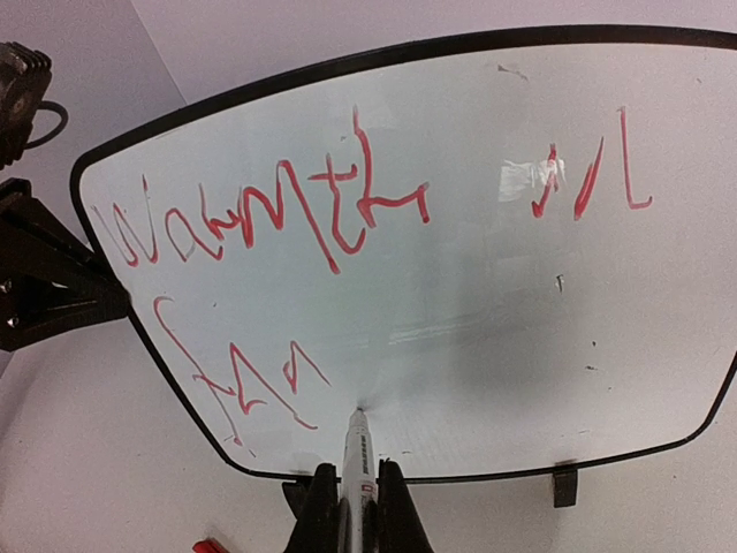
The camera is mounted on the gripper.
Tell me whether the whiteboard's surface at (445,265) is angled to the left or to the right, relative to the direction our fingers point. To the left
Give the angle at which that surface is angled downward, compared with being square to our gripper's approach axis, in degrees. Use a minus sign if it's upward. 5
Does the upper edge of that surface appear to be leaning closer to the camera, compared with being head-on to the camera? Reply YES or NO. YES
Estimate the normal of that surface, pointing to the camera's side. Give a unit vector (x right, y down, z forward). [-0.14, 0.52, -0.85]
